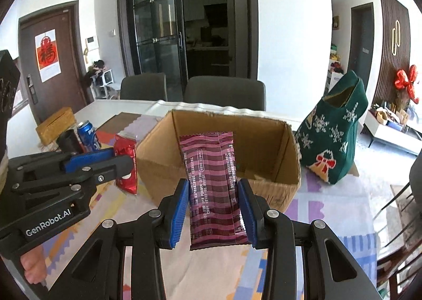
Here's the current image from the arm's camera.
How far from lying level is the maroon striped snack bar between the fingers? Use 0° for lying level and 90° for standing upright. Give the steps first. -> Ends: upper 204,133; lower 219,248
Axis, lower to upper (right, down, forward): x=-0.12, y=-0.89, z=0.43
Up: x=-0.05, y=-0.77, z=-0.64
Result: 25 degrees
